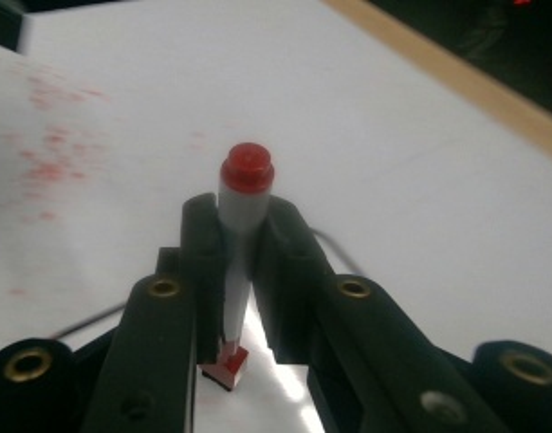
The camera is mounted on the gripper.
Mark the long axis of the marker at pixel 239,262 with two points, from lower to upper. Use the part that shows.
228,388 and 249,143
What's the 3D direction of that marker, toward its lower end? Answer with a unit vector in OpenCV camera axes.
(-0.11, 0.82, 0.56)
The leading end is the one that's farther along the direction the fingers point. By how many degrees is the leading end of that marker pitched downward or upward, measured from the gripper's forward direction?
downward by 73°
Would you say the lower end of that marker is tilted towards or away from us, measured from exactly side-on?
away from us
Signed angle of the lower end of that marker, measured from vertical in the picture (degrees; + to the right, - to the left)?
-5
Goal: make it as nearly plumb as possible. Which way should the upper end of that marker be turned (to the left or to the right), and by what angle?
turn it to the right by 12°
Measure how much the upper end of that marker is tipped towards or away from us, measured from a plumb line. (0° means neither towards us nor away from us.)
away from us by 14°
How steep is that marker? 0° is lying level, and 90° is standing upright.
72°
